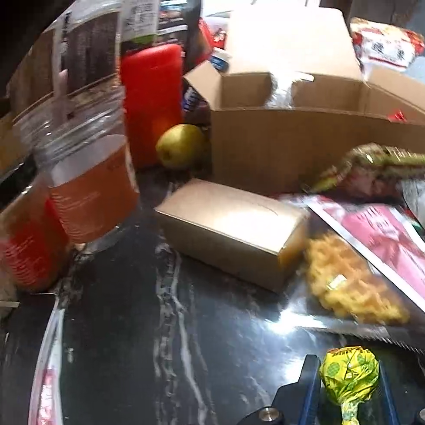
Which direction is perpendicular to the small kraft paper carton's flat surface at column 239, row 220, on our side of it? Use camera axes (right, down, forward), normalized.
x=-0.16, y=-0.78, z=-0.60

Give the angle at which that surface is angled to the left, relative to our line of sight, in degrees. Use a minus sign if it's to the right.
8

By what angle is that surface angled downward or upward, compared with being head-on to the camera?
50° upward

